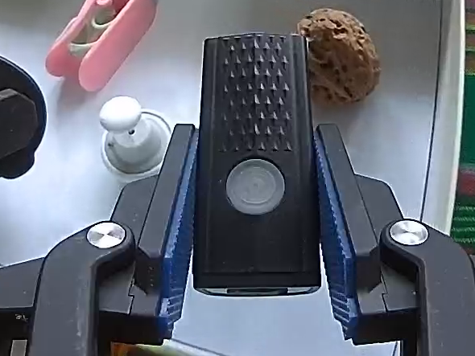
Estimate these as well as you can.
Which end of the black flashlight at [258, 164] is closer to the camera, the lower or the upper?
The lower end

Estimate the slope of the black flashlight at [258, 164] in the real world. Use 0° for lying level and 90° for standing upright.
2°

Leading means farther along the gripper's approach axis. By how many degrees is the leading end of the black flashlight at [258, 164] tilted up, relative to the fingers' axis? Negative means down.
38

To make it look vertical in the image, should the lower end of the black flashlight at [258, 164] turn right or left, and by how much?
0°

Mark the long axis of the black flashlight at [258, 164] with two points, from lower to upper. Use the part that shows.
[257, 295] and [259, 33]

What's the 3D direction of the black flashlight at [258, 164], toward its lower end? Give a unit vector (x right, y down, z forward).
x=-0.03, y=0.95, z=-0.31

